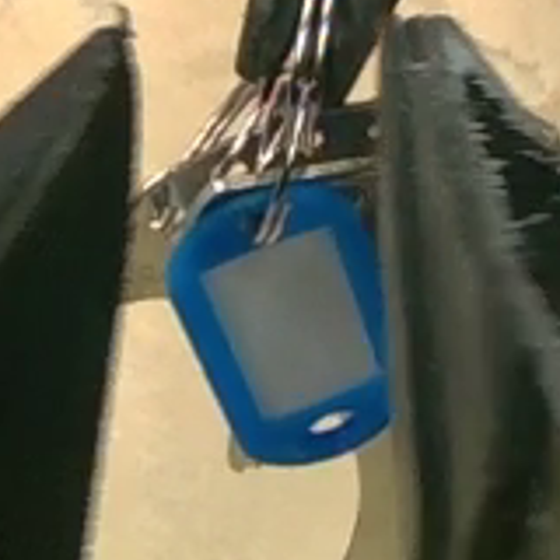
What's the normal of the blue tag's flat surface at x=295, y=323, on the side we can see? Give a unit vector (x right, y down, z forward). [0.02, 0.57, -0.82]
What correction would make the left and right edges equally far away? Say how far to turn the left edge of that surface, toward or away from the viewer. Turn it away from the viewer by 2 deg.
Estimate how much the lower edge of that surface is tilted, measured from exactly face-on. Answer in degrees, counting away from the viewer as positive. 36
